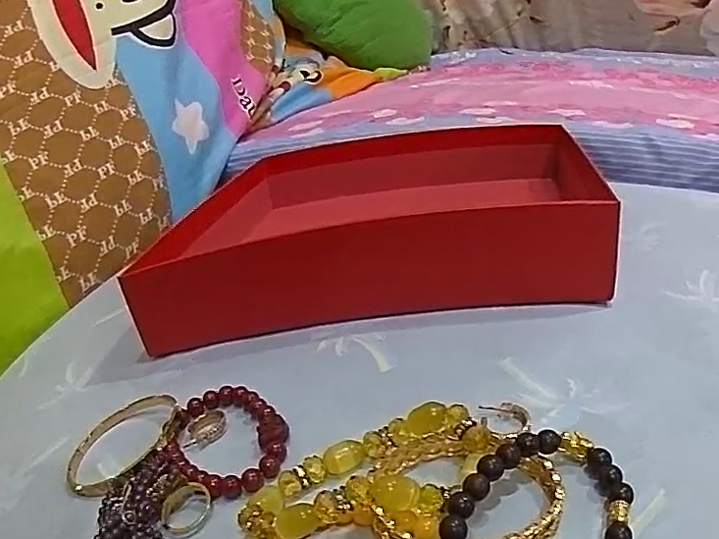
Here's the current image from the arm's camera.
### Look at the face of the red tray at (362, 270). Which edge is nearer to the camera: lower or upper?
upper

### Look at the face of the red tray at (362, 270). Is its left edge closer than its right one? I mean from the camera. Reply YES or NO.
NO

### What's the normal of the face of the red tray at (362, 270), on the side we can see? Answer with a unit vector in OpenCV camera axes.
x=-0.15, y=0.40, z=-0.90

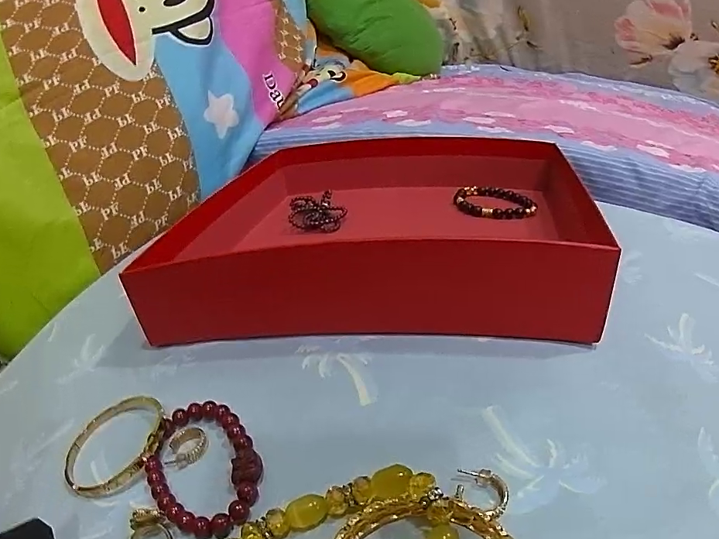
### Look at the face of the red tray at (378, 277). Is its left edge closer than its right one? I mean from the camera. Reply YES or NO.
NO

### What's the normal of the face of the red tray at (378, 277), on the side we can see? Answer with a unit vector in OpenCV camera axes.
x=-0.20, y=0.48, z=-0.85

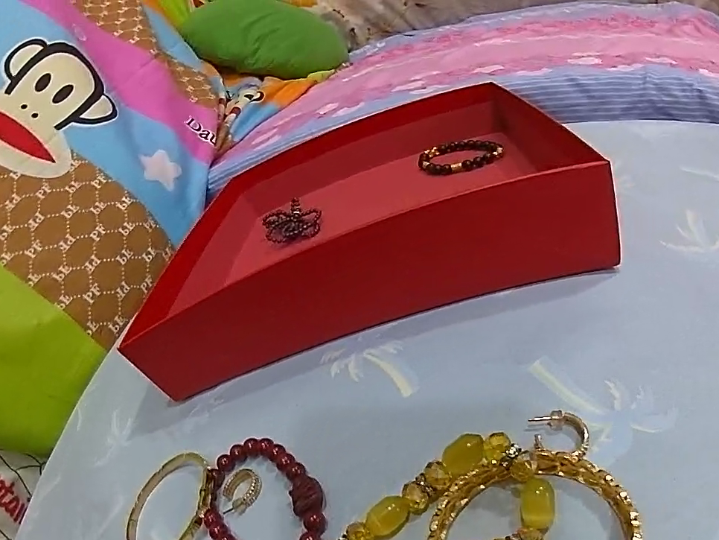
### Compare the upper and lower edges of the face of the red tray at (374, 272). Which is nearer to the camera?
upper

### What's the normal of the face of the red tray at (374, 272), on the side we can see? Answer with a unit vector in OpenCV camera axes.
x=-0.03, y=0.54, z=-0.84

